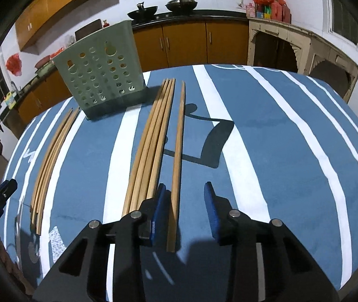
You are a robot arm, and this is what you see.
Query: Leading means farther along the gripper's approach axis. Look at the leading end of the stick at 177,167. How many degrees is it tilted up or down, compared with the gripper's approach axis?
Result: 39 degrees up
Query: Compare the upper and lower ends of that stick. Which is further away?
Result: The upper end
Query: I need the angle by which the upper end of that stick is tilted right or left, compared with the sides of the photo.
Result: 4 degrees right
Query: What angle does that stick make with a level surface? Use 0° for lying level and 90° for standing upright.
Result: 0 degrees
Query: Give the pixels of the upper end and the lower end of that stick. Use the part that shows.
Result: 184,82 and 171,252
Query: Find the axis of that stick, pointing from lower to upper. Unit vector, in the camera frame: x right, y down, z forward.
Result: [0.06, -0.80, 0.59]
